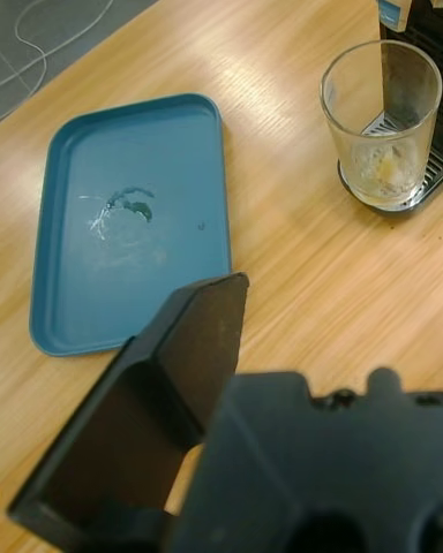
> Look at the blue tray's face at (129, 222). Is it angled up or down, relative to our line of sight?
Up
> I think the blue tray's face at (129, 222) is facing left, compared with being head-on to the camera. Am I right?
Yep
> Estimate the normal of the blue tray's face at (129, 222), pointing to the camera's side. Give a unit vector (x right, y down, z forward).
(-0.43, -0.30, -0.85)
